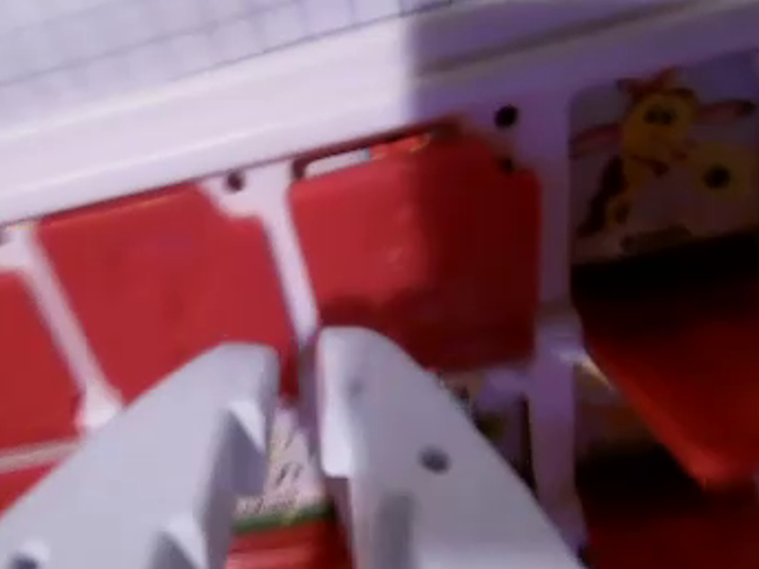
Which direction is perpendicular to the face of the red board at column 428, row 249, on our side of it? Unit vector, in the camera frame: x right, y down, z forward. x=0.11, y=0.61, z=-0.78
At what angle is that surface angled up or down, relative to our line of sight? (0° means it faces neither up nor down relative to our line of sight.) down by 36°
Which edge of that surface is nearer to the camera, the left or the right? the left edge
